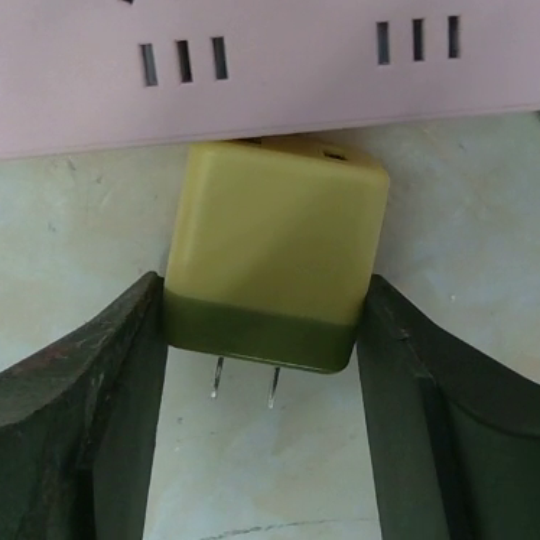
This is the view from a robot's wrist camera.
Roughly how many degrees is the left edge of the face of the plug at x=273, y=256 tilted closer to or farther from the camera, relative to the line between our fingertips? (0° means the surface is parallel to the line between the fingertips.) 0 degrees.
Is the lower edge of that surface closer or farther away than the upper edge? Farther away.
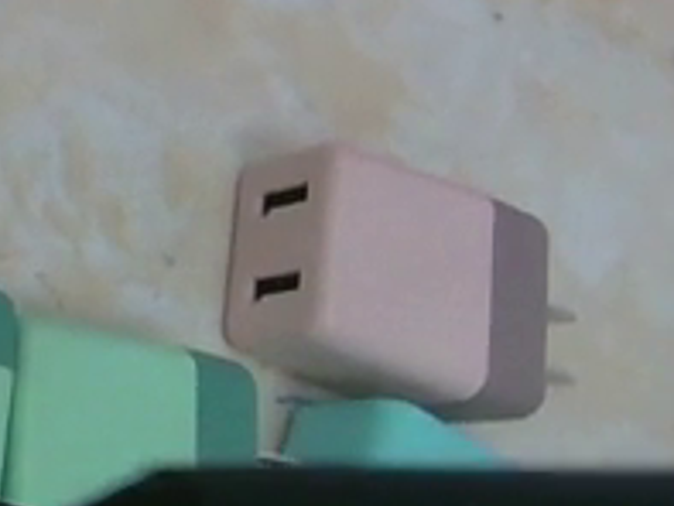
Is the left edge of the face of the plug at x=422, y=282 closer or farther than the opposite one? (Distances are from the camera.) Closer.
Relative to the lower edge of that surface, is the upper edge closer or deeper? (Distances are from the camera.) Deeper.
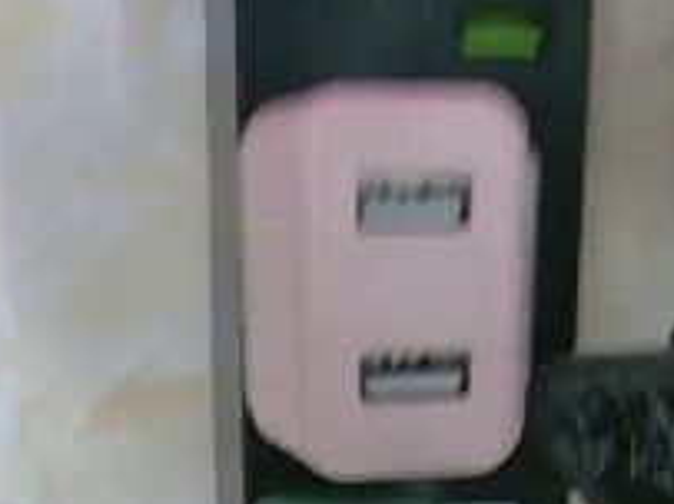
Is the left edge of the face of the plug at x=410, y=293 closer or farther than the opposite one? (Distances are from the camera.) Closer.
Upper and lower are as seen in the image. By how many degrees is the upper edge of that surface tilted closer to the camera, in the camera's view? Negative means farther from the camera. 4
